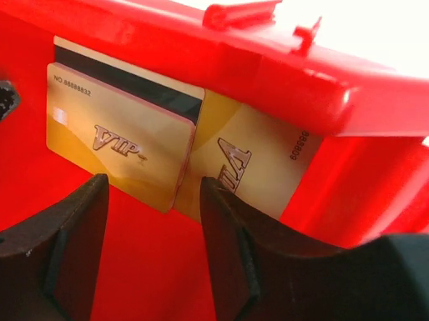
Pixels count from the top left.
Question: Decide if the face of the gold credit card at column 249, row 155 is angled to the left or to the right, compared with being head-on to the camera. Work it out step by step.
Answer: Normal (right, down, forward): [-0.35, 0.41, -0.84]
Result: Left.

